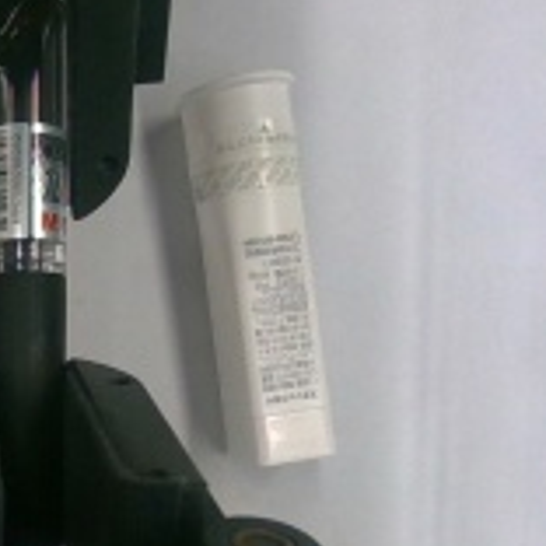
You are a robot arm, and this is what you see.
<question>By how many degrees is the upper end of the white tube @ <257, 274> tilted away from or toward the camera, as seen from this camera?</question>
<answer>1 degree toward the camera</answer>
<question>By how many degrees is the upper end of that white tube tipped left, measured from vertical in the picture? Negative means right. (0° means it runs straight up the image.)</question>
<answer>8</answer>
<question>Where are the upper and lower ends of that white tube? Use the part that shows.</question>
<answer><229, 80> and <283, 463></answer>
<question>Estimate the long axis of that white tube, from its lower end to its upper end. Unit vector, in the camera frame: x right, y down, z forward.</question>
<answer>[-0.15, -0.99, -0.01]</answer>
